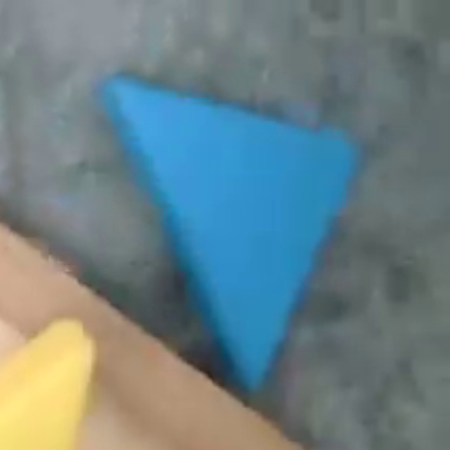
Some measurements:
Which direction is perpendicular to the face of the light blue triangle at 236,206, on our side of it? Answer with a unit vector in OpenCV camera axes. x=0.34, y=0.00, z=-0.94
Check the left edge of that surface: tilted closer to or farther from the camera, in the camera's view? closer
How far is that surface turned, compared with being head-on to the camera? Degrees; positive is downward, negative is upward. -1
